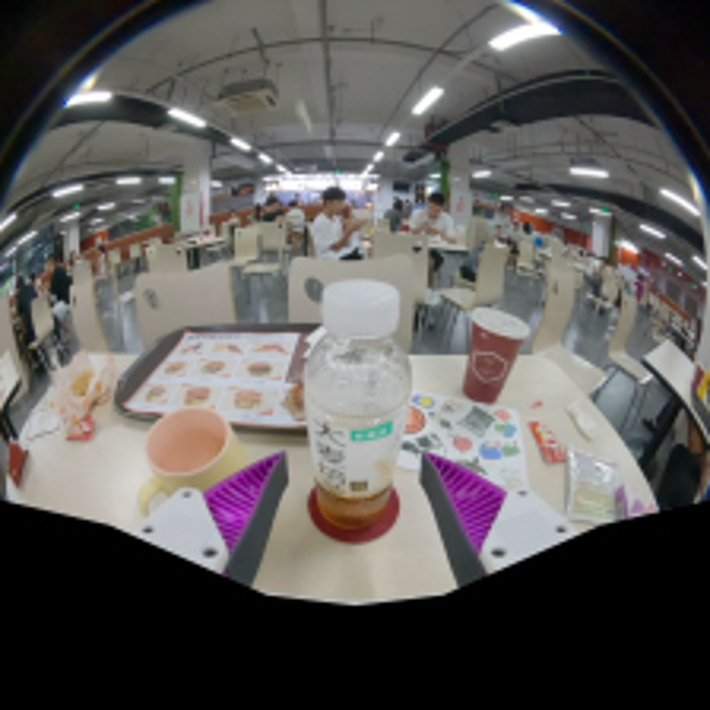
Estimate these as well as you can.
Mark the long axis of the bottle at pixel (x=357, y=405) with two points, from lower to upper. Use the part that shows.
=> (x=352, y=528) and (x=361, y=280)
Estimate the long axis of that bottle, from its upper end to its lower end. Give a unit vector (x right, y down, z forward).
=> x=-0.03, y=0.92, z=0.38
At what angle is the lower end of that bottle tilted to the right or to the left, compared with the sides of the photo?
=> to the left by 2 deg
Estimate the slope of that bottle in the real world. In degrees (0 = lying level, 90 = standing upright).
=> 82 deg
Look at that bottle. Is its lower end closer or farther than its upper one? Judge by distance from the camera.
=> farther
